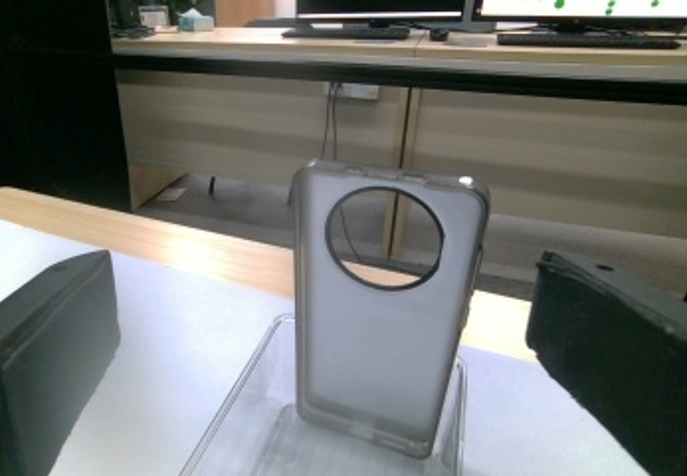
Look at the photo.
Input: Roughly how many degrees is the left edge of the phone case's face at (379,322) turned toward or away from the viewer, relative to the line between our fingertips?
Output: 21° away.
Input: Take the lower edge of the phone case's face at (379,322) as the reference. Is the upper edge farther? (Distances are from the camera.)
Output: No.
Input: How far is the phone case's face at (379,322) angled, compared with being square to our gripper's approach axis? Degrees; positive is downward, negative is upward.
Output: 14
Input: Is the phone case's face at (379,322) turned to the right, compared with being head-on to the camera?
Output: No.
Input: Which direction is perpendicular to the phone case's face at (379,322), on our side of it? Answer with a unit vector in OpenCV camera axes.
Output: x=-0.24, y=0.50, z=-0.83
